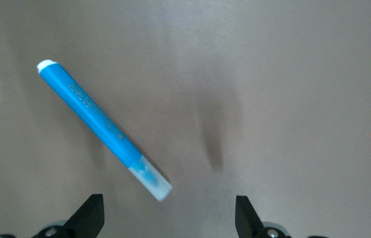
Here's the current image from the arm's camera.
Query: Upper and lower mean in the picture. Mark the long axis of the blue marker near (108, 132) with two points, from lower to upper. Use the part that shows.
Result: (167, 195) and (41, 61)
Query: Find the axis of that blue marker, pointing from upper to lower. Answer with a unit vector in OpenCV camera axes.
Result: [0.65, 0.75, 0.14]
